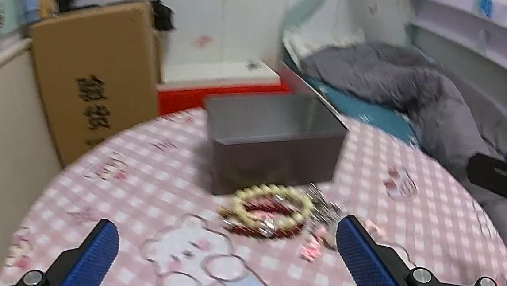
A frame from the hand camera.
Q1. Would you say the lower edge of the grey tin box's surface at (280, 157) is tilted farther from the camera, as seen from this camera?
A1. yep

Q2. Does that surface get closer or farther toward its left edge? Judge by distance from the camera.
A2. closer

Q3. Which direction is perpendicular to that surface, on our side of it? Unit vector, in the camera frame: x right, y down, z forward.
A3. [0.23, 0.56, -0.80]

